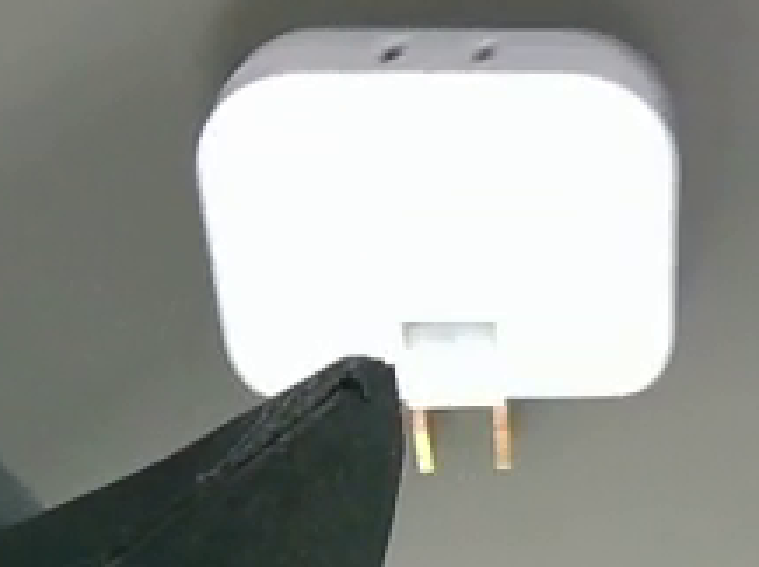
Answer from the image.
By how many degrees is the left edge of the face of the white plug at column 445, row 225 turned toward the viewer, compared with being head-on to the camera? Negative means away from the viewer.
-6
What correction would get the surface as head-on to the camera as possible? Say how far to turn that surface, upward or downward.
turn it up by 31 degrees
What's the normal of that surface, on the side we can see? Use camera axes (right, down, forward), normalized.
[-0.12, 0.55, -0.83]
